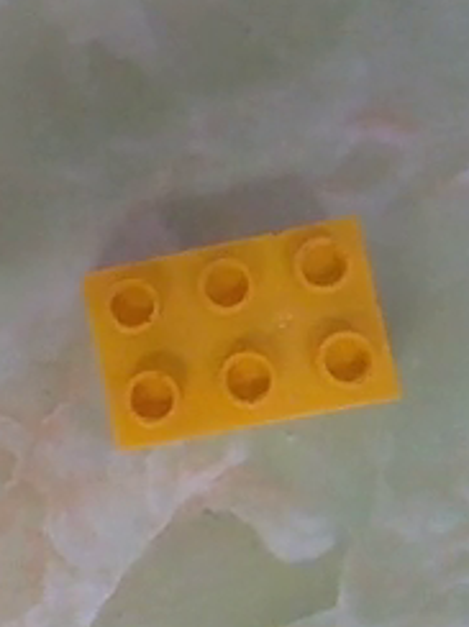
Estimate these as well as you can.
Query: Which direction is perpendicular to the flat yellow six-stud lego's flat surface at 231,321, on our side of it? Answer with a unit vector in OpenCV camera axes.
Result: [0.06, -0.09, -0.99]
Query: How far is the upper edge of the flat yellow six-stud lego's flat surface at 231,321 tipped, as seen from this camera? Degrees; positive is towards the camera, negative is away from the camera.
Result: -5
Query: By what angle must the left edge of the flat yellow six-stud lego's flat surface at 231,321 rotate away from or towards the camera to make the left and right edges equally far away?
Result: Turn it 3° away from the camera.
